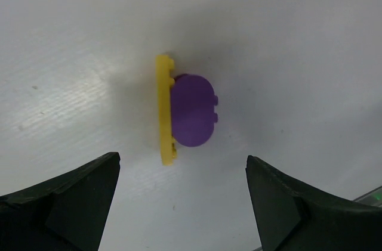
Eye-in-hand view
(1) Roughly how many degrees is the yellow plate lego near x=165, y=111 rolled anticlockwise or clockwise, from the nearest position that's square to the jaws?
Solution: anticlockwise by 1 deg
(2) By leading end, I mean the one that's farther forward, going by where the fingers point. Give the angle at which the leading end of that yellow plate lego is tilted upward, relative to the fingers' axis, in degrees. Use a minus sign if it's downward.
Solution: 56
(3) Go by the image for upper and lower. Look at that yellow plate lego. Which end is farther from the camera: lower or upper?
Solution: the lower end
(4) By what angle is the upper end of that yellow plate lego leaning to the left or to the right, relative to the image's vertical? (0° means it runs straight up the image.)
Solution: to the left by 2 deg
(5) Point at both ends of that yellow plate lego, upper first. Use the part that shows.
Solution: x=162, y=55 and x=167, y=165
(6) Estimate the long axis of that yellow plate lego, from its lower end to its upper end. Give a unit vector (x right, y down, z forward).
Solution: [-0.01, -0.97, -0.24]
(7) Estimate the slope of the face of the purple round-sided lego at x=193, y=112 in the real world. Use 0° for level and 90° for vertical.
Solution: 0 deg
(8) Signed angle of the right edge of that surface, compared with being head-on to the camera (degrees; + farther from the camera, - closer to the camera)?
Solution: 11
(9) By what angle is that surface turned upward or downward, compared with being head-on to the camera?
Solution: downward by 12 deg
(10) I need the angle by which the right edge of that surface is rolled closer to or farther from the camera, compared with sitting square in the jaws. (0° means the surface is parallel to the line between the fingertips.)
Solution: farther from the camera by 10 deg
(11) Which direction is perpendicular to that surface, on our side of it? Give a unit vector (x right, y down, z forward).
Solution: [0.17, 0.25, -0.95]
